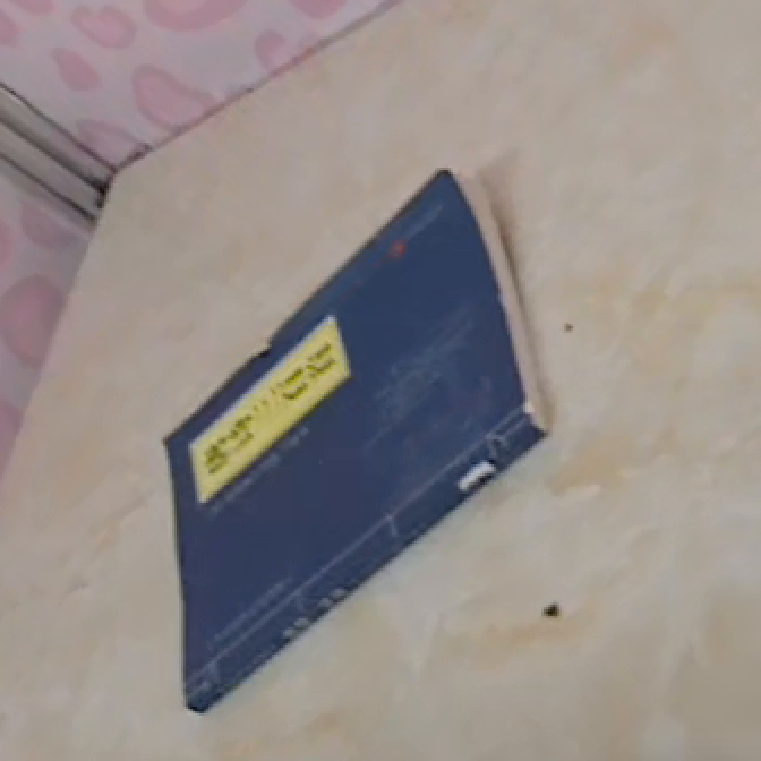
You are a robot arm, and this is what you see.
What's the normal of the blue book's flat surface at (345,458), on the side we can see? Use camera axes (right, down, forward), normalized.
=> x=-0.70, y=-0.41, z=-0.58
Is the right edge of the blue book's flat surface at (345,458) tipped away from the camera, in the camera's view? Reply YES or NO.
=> NO
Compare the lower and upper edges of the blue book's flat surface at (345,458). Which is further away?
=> the upper edge
